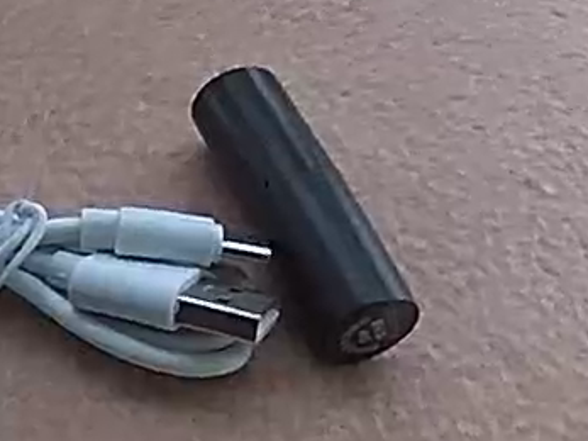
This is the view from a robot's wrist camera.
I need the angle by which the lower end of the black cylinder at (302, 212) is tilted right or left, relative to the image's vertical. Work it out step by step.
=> Ends: lower (373, 358); upper (226, 70)
Result: right by 27 degrees
